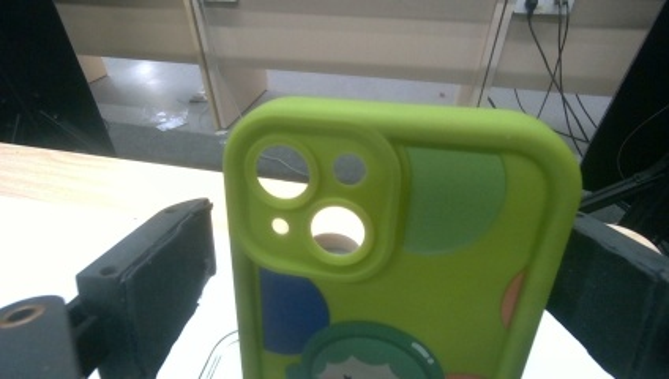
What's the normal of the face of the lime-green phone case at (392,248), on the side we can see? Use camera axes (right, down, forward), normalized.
x=-0.16, y=0.36, z=-0.92
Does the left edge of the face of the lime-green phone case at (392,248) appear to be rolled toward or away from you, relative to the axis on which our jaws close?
away
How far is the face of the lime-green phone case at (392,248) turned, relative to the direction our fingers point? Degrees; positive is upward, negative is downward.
-4
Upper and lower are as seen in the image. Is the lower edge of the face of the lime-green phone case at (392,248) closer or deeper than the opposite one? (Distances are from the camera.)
deeper
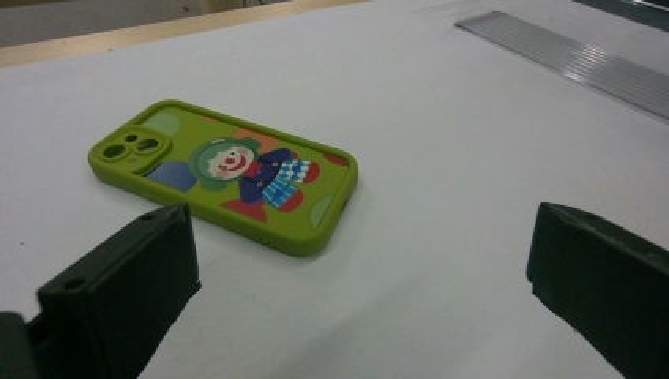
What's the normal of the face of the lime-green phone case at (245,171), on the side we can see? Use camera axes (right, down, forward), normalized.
x=0.07, y=-0.68, z=-0.73
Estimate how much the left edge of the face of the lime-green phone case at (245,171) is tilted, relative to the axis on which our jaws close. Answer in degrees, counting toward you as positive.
4
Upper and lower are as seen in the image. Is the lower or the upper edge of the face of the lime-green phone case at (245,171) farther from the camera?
upper
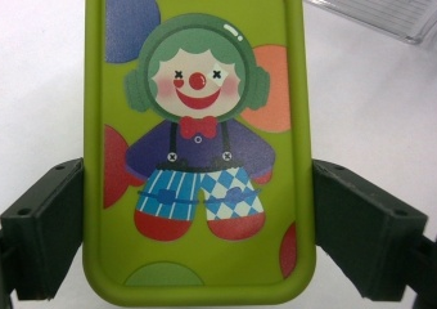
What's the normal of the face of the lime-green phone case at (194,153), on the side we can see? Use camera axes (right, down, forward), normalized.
x=0.17, y=-0.07, z=-0.98
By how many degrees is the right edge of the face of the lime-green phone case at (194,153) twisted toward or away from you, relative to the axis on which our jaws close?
0°
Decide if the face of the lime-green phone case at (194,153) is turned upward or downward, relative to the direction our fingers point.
up
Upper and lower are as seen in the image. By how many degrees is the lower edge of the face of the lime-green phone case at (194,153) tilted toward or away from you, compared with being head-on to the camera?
toward by 4°
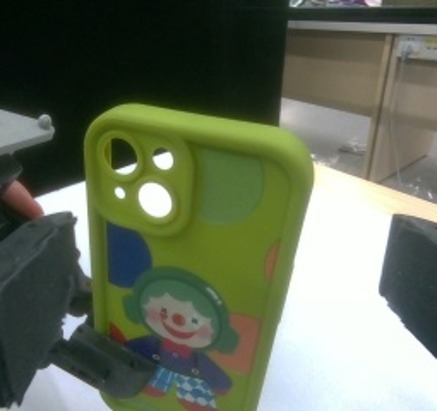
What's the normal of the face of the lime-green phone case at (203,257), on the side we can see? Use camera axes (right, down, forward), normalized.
x=-0.29, y=0.42, z=-0.86
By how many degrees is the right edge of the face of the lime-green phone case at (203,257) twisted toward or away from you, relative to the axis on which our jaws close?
toward by 20°
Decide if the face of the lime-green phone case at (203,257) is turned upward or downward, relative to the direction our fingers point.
down
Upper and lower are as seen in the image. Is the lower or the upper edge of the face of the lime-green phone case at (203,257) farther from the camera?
lower
